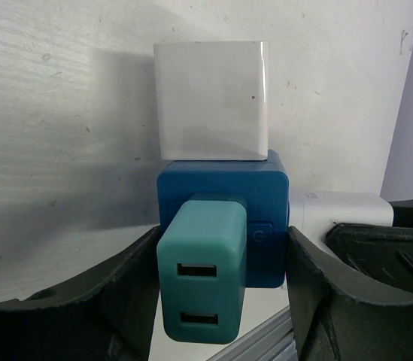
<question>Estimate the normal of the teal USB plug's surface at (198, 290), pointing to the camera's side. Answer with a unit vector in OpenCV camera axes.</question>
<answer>[-0.11, 0.23, -0.97]</answer>
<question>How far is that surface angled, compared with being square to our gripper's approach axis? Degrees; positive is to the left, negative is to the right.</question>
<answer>1</answer>
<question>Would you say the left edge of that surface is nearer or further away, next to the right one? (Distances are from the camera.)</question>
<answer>Further away</answer>
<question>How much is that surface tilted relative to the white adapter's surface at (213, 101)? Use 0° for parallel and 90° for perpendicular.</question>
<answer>3 degrees</answer>
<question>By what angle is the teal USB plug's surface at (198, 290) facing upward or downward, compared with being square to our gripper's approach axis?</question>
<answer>34 degrees up</answer>
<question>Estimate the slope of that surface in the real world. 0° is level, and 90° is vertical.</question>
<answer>50 degrees</answer>
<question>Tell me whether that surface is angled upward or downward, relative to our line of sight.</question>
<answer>Down</answer>
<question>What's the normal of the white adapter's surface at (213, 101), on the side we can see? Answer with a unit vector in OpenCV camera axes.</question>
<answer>[-0.05, 0.24, -0.97]</answer>
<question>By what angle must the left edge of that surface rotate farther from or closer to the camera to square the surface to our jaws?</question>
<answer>Turn it 3 degrees farther from the camera</answer>
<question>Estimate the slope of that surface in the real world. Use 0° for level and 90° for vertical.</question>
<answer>46 degrees</answer>
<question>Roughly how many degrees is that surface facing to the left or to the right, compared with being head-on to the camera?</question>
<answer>2 degrees left</answer>
